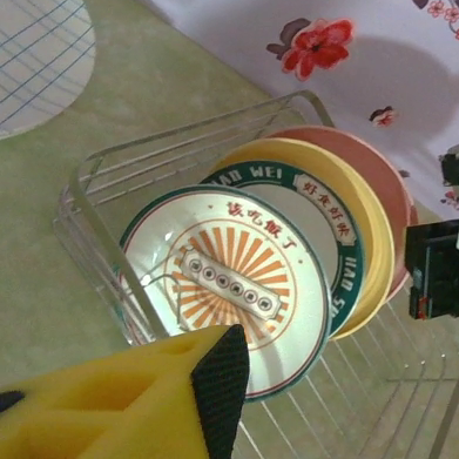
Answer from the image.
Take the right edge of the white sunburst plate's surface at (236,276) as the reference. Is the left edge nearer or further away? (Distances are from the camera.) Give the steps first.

Normal (right, down, forward): (-0.42, 0.27, -0.87)
Result: further away

